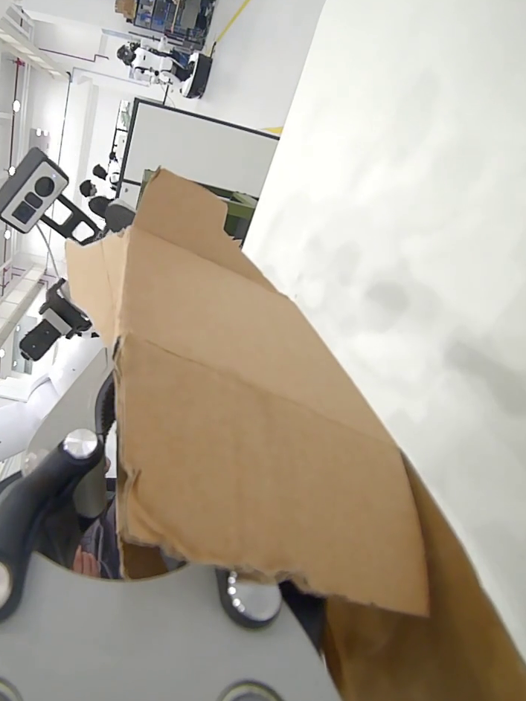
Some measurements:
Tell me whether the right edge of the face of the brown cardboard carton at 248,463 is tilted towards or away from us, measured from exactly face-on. Away from us.
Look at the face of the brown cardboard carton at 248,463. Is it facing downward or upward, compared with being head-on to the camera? Upward.
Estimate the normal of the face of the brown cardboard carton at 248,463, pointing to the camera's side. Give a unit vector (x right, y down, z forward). (0.56, -0.60, -0.57)
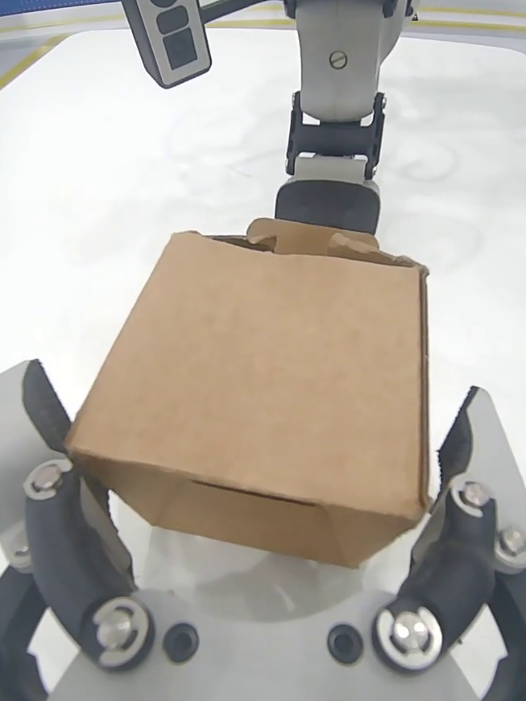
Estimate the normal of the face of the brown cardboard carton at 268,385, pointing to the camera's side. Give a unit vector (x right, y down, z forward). (0.00, -0.59, -0.81)
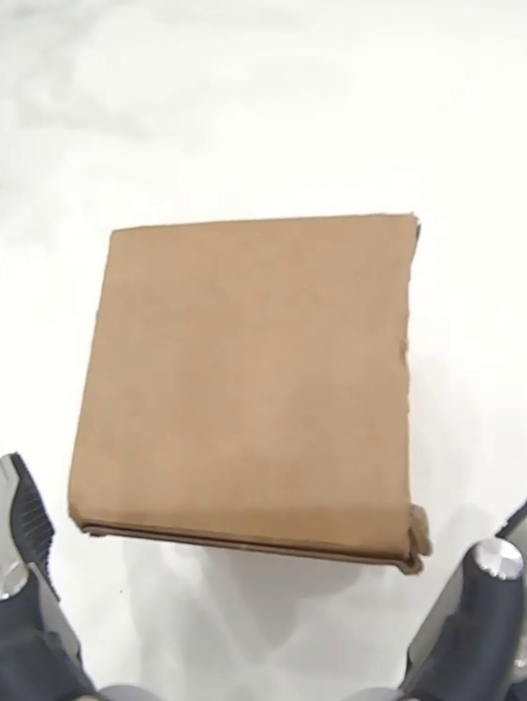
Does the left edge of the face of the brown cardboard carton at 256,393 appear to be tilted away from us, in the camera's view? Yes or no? Yes.
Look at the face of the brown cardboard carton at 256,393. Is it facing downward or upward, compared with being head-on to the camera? Upward.
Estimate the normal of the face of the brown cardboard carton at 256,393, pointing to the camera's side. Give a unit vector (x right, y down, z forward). (-0.15, -0.37, -0.92)
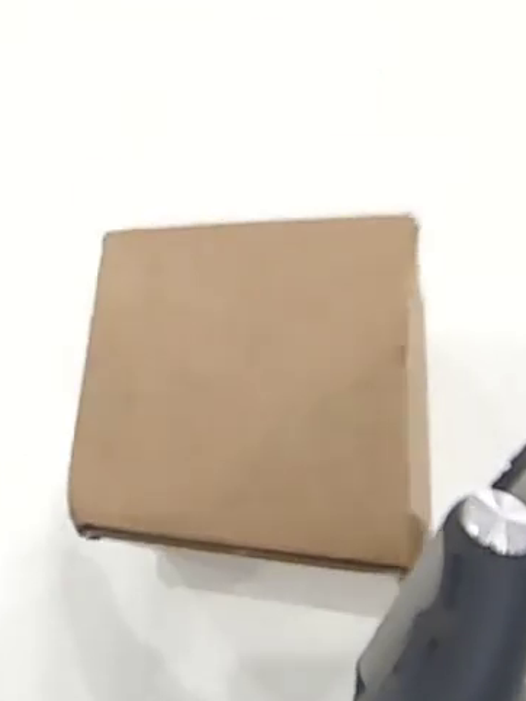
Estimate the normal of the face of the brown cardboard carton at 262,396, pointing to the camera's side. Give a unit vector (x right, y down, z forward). (-0.17, -0.31, -0.94)
